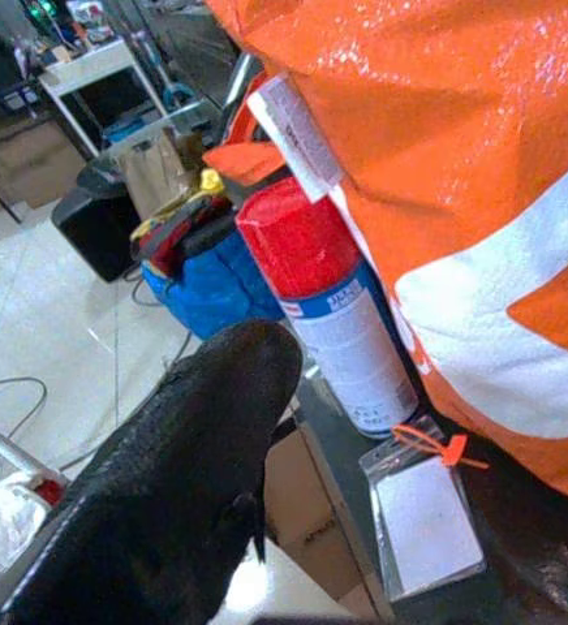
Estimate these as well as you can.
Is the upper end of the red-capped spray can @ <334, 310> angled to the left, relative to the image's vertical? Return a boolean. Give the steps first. Ends: upper <269, 186>; lower <397, 430>
Result: True
